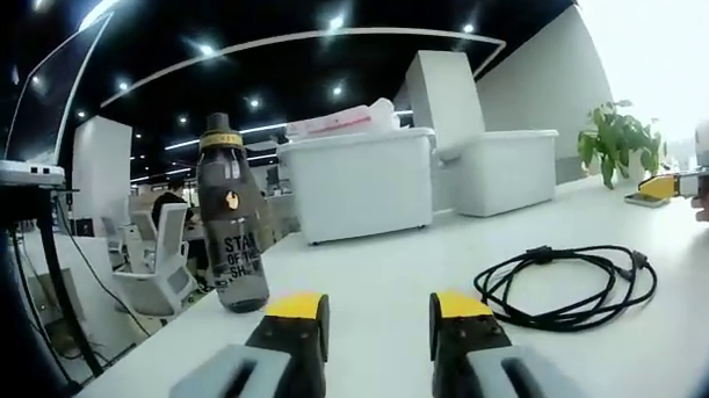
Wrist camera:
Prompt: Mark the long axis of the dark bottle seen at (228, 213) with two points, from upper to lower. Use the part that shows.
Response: (223, 113) and (249, 311)

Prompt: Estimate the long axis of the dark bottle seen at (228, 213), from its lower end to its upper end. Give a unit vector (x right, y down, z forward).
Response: [-0.17, -0.98, 0.05]

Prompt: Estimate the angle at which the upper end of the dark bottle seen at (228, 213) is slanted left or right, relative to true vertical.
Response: right by 1°

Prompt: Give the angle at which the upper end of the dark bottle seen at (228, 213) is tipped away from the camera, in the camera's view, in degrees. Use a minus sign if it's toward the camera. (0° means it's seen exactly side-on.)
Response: 4

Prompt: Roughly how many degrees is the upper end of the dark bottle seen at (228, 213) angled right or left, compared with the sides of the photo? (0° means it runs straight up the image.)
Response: left by 7°

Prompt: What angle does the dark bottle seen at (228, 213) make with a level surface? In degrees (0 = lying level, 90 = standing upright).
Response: 86°

